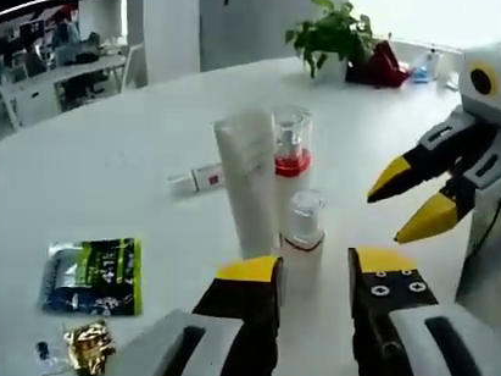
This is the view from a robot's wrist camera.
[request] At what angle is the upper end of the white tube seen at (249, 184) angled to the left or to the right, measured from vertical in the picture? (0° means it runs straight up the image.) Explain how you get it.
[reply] Ends: upper (242, 111); lower (260, 256)
Result: left by 7°
